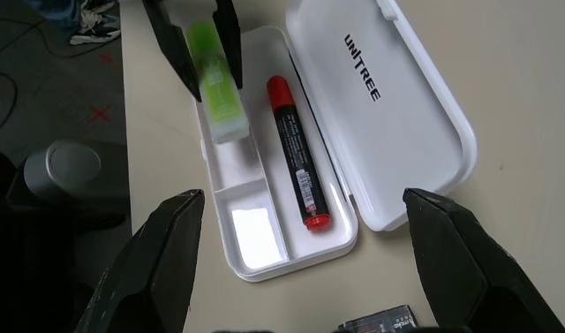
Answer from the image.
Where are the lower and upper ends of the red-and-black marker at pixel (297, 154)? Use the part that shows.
(318, 231) and (275, 76)
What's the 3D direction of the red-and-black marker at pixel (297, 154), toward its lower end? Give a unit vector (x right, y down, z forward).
x=0.22, y=0.87, z=-0.44
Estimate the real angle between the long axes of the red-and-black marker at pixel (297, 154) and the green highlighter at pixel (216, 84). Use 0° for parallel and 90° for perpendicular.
4 deg
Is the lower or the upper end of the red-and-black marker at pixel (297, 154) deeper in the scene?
the upper end
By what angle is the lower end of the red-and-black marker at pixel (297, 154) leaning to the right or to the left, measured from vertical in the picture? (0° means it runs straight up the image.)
16 deg to the right
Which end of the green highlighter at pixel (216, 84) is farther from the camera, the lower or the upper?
the upper end
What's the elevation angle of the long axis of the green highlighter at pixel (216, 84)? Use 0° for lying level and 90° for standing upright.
1 deg
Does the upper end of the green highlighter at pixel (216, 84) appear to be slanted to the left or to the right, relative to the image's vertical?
to the left
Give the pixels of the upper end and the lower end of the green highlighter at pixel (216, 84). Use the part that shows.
(198, 22) and (232, 140)
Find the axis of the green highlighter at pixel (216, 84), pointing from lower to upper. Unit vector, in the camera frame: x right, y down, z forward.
x=-0.29, y=-0.86, z=0.42
